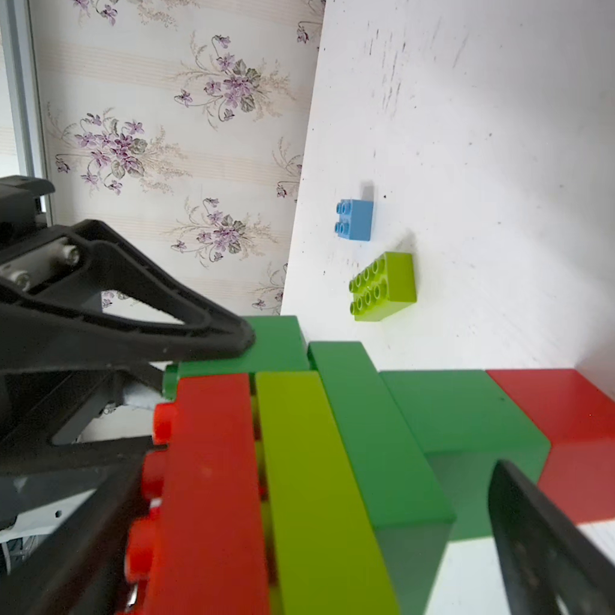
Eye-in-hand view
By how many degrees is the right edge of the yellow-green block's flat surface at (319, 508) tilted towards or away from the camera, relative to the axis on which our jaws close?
5° away
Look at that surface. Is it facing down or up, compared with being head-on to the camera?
Up
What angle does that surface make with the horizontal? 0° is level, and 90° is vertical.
87°
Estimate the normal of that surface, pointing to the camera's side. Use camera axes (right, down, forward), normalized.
(0.09, -0.89, -0.45)
